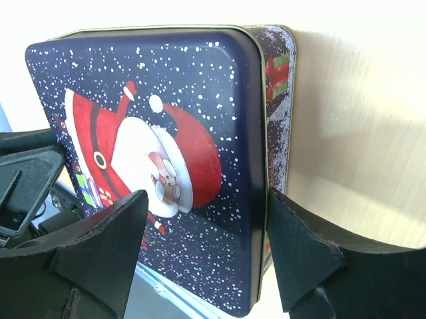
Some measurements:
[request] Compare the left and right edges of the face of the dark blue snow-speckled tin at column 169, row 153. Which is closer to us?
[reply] right
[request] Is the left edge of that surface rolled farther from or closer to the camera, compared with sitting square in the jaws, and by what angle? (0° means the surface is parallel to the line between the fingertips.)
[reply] 32° farther
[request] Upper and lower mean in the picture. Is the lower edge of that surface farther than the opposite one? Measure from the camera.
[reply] yep
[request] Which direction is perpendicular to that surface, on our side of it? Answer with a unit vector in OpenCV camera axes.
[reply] [-0.53, 0.40, -0.75]
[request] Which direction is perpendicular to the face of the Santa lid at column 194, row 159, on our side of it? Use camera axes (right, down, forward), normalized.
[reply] [-0.54, 0.38, -0.75]
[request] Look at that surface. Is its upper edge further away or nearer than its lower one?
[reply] nearer
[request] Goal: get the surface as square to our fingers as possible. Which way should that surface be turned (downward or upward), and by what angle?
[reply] turn it 23° down
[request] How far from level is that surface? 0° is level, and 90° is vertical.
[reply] 5°
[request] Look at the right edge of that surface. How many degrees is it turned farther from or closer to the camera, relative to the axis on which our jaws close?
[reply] 32° closer
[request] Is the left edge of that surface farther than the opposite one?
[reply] yep
